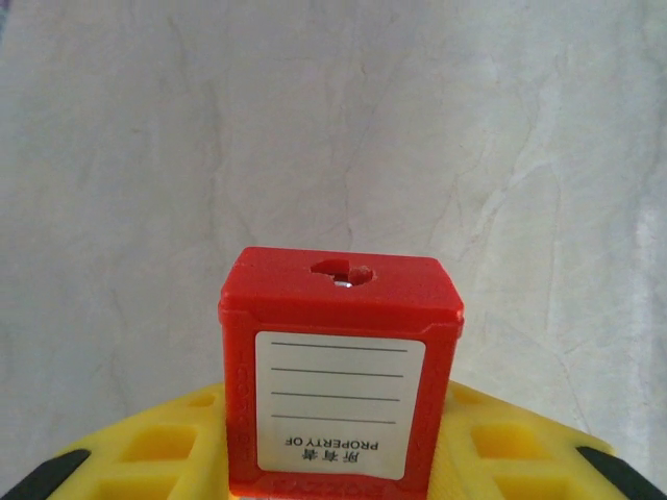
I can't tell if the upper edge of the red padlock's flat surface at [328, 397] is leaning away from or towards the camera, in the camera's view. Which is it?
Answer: Towards
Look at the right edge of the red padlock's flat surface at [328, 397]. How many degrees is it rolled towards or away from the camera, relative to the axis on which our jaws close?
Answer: 1 degree towards
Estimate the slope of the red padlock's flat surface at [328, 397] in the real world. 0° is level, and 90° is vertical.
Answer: 34 degrees
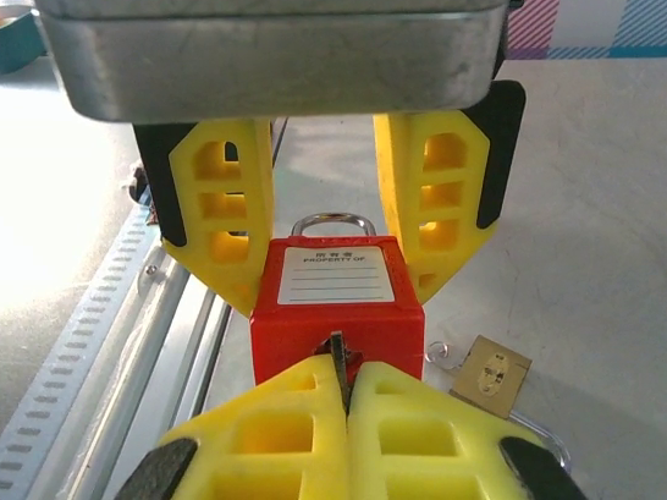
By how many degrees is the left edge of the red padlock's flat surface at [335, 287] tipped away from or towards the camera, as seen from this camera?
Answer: 4 degrees away
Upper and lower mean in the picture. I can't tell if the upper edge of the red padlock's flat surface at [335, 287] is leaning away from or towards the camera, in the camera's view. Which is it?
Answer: Away
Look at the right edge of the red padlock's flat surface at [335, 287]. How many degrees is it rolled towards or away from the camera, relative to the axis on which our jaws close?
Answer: 1 degree towards
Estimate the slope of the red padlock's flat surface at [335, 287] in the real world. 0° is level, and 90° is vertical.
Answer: 23 degrees
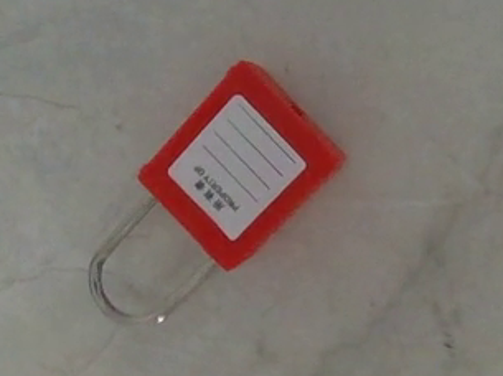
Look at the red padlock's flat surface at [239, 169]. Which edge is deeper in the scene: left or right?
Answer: Left
